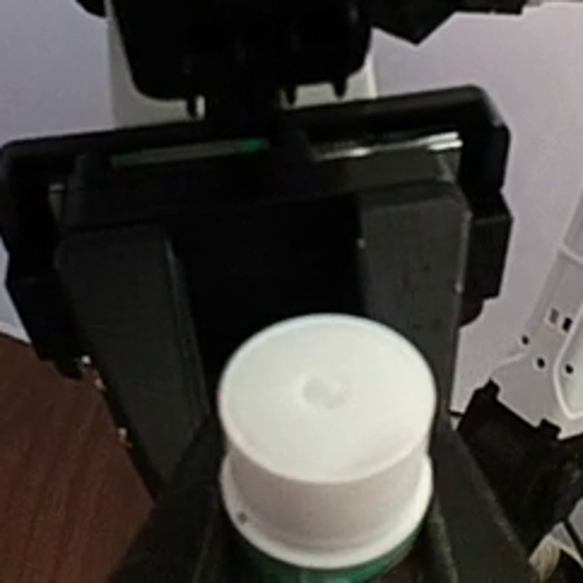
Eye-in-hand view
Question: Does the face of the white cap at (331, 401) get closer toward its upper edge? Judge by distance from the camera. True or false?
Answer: false

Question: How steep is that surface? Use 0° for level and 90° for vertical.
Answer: 31°

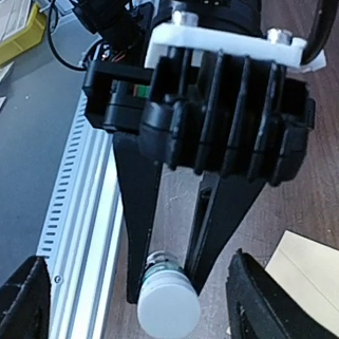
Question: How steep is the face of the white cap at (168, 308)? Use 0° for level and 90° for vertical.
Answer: 40°

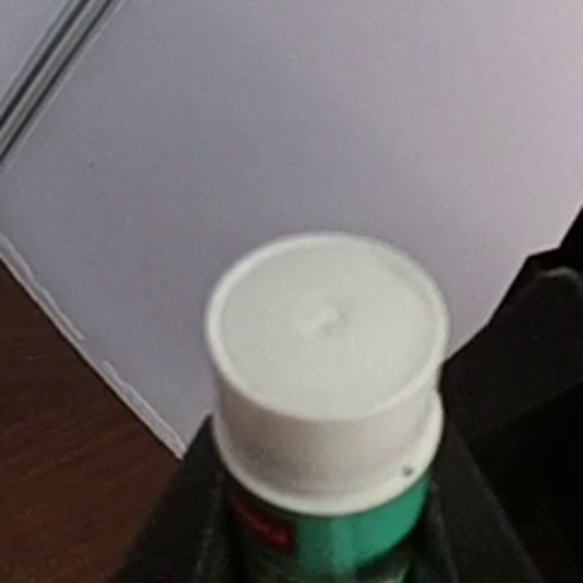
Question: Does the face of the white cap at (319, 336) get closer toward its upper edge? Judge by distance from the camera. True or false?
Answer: false

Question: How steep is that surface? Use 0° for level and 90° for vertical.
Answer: 54°

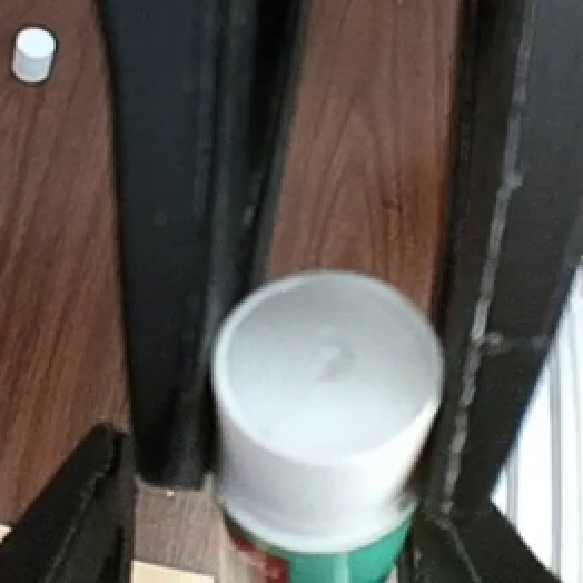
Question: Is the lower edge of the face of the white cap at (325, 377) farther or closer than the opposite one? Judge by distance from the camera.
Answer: closer

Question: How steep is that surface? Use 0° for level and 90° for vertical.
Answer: 21°

